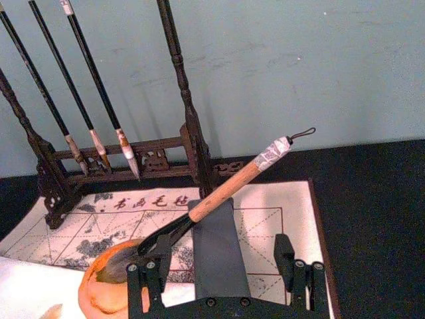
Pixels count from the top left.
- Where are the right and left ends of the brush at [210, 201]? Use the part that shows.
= [313, 126] and [98, 283]
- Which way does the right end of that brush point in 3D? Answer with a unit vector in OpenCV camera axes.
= (0.71, -0.58, -0.40)
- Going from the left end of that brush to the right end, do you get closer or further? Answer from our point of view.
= Closer.
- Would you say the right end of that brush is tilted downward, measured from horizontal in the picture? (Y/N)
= N
